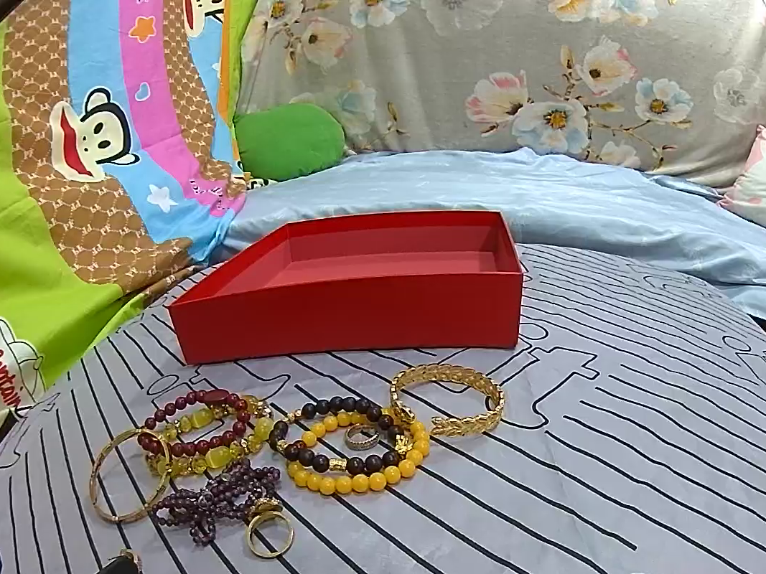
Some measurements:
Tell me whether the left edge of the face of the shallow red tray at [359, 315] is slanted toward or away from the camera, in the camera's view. Away
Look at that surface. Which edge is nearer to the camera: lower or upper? Upper
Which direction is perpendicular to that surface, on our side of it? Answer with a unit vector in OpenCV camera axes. [-0.17, 0.37, -0.91]
